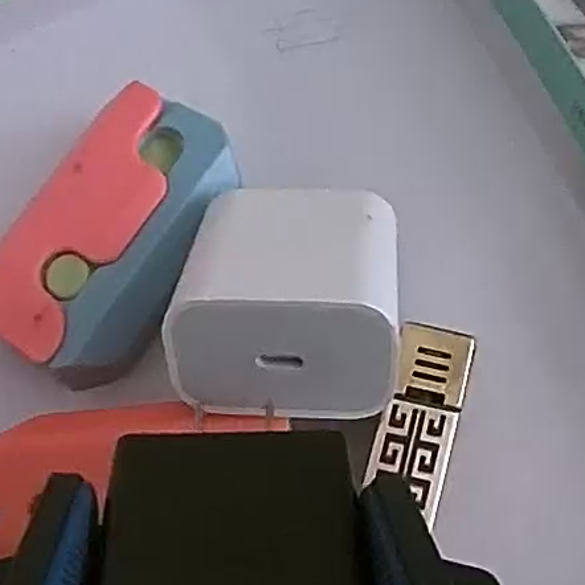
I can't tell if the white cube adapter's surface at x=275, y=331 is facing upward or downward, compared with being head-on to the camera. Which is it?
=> Downward.
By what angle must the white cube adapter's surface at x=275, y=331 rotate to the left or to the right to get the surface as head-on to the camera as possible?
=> Turn it to the right by 9 deg.
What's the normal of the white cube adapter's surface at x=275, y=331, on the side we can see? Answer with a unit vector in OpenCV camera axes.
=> (-0.10, 0.54, -0.83)
